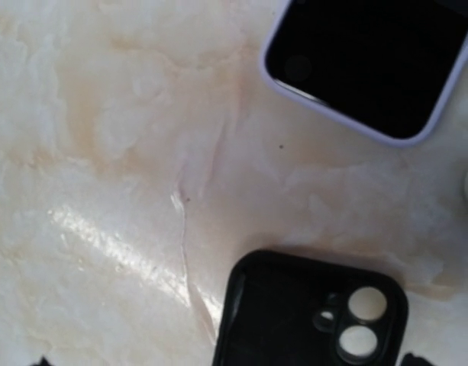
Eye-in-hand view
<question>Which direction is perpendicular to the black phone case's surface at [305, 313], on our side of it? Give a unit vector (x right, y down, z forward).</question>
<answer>[-0.16, 0.05, -0.99]</answer>
